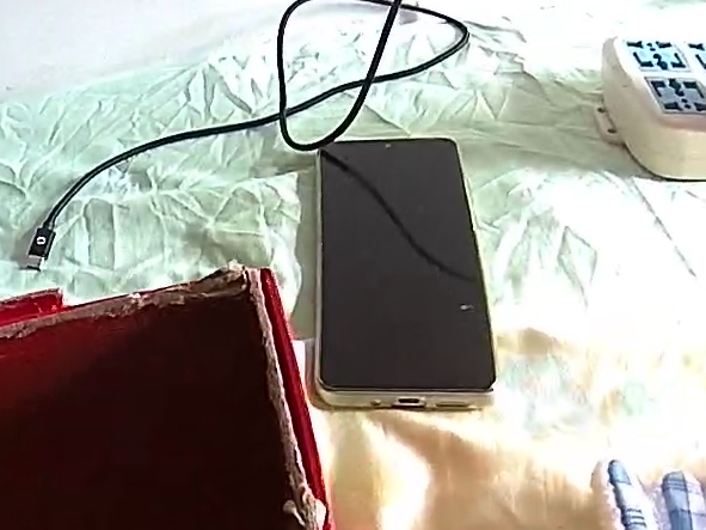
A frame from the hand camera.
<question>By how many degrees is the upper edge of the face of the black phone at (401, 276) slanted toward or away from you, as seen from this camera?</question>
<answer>47° away.</answer>
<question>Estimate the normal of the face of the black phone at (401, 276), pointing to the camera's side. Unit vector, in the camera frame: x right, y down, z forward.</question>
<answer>[-0.05, -0.74, -0.67]</answer>
